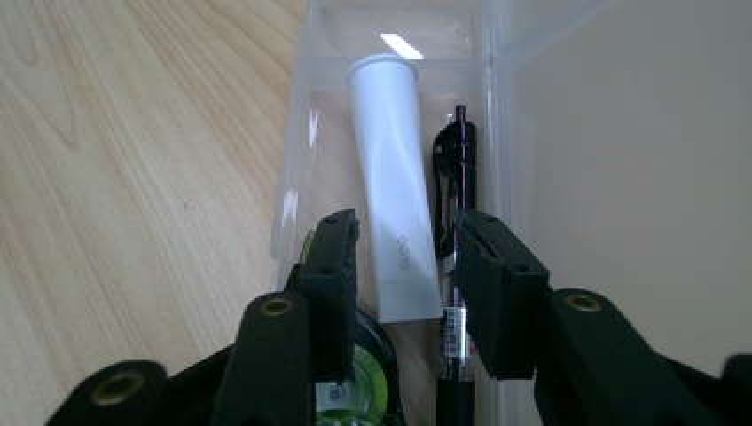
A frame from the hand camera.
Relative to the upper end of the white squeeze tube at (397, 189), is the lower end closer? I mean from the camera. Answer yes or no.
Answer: yes
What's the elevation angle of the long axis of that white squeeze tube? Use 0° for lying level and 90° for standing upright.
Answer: 3 degrees
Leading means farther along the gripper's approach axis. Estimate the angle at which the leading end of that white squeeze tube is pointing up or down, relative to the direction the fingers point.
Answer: 60 degrees up
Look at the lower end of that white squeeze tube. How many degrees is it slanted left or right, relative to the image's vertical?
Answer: 8 degrees right
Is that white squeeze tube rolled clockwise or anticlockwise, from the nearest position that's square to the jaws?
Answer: anticlockwise
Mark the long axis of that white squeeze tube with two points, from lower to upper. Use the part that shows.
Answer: (415, 319) and (378, 55)
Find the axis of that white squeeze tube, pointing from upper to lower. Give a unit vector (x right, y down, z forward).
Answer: x=0.12, y=0.97, z=-0.21
